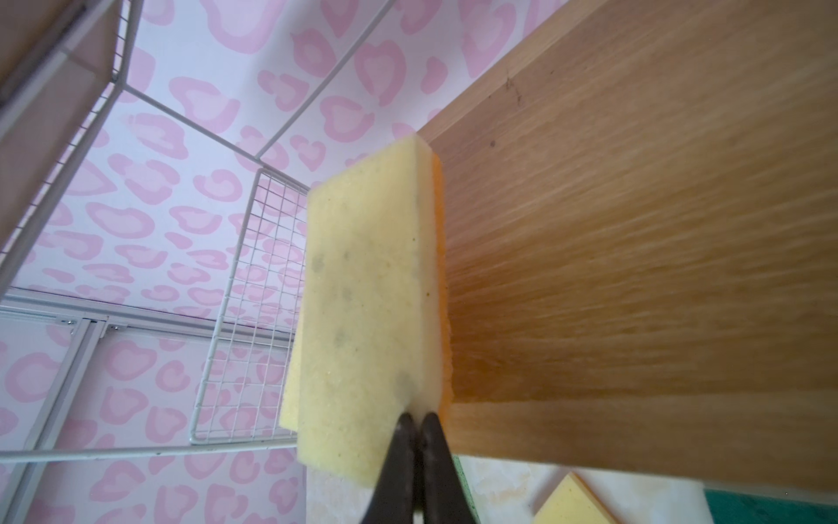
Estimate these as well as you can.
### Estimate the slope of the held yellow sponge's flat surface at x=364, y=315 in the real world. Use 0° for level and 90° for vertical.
14 degrees

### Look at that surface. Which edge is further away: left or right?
left

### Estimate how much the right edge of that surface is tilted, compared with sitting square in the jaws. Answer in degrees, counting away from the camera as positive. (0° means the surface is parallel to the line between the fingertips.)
-37

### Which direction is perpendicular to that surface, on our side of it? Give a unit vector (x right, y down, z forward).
[-0.58, -0.14, -0.80]

